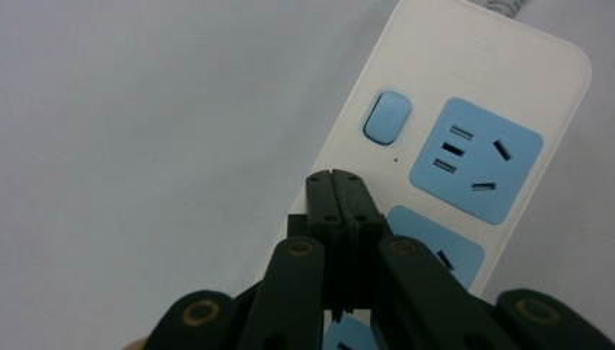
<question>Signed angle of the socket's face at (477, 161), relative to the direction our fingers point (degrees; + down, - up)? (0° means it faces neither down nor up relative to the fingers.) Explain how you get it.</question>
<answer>Normal (right, down, forward): [-0.11, -0.06, -0.99]
Fingers: [0.00, -0.32, 0.95]
Result: -22</answer>
